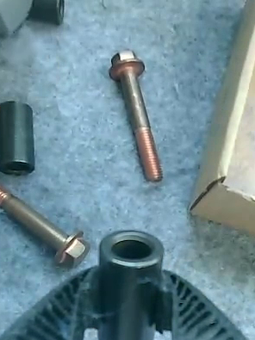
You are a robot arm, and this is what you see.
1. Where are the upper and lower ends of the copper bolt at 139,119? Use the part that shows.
121,51 and 156,181
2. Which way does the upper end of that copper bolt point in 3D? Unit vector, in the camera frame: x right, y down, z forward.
[-0.23, -0.93, 0.28]
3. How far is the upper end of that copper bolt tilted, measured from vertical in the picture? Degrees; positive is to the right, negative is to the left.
-15
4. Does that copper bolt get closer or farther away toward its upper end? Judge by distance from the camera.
Farther away
